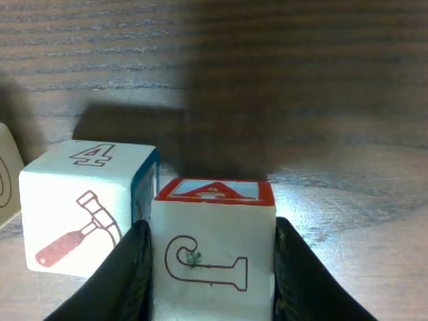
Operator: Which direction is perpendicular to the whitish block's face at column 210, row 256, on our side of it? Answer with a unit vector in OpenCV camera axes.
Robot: [-0.04, 0.09, -1.00]
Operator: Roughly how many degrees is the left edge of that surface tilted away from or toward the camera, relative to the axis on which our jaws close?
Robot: 3 degrees away from the camera
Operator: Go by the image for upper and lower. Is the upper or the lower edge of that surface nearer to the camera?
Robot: The upper edge
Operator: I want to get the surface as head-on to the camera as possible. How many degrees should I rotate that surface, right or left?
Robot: Turn it 3 degrees right
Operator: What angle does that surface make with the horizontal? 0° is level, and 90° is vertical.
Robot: 15 degrees
